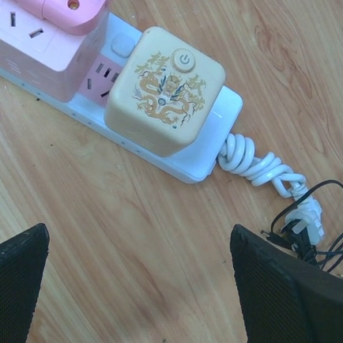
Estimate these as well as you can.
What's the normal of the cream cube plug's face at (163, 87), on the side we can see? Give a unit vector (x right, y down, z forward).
[0.25, -0.09, -0.96]
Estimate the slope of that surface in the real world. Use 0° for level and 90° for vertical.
1 degree
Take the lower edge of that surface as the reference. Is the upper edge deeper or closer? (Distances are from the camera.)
Deeper
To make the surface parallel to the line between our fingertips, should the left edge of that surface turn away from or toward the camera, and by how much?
Turn it 11 degrees away from the camera
